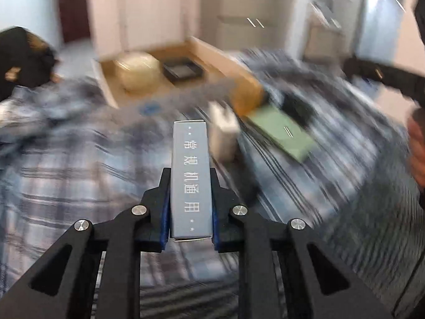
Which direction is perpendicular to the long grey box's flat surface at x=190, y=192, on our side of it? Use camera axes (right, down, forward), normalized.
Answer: x=0.09, y=-0.51, z=-0.86
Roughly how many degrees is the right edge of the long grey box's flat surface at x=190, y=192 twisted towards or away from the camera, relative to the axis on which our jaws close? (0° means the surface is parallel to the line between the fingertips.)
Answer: 2° towards
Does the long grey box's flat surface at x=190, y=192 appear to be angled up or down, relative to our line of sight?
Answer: up
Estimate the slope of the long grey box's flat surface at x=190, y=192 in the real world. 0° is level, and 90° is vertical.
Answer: 9°
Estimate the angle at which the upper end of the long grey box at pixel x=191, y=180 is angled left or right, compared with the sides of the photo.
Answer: 1° left
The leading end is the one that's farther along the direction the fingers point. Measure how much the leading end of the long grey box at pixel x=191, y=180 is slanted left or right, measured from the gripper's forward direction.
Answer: 0°
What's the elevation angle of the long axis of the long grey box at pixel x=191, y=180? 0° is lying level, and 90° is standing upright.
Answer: 9°
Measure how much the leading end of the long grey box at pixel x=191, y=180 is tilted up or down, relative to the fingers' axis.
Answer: 34° up
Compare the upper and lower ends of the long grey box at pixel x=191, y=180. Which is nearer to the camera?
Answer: lower
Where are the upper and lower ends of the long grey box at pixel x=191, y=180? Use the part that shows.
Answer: x=190, y=120 and x=191, y=240
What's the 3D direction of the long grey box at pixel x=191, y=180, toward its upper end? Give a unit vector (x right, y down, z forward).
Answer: x=-0.08, y=-0.86, z=0.50
